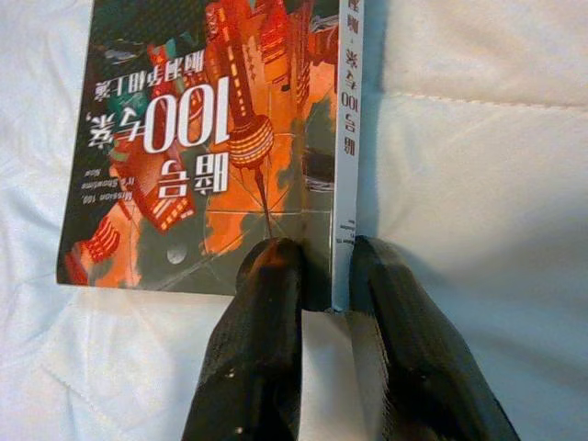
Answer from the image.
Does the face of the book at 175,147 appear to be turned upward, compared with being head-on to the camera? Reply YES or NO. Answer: YES
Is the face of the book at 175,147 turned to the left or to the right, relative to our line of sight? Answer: left
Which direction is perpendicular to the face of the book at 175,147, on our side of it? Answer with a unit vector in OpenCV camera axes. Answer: x=-0.49, y=-0.14, z=-0.86
